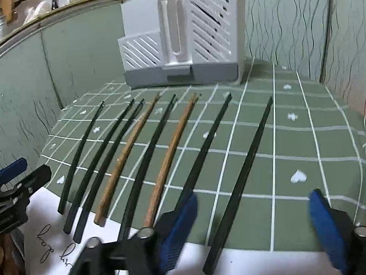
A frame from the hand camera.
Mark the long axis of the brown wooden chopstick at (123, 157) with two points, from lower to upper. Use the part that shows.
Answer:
(98, 224) and (159, 93)
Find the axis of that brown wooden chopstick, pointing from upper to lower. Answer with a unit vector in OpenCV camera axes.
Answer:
(-0.18, 0.64, -0.74)
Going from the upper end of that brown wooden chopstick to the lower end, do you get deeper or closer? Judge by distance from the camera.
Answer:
Closer
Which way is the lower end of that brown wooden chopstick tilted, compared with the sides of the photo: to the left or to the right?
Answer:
To the left
